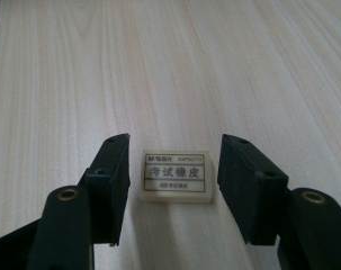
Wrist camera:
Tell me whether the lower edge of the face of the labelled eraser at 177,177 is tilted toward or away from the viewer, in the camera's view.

toward

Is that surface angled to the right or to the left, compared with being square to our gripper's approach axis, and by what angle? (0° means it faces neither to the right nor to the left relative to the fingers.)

8° left

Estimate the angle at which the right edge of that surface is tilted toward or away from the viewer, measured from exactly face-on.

0°

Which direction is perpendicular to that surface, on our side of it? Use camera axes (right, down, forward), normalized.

x=-0.02, y=-0.38, z=-0.92

